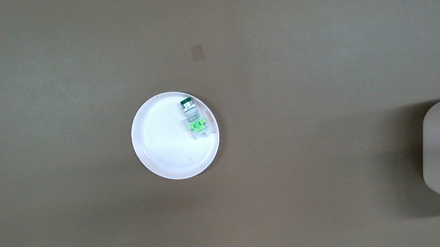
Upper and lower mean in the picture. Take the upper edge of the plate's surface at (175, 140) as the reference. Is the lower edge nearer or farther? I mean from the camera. Farther
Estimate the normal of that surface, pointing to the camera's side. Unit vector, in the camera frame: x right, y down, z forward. x=-0.05, y=0.11, z=-0.99
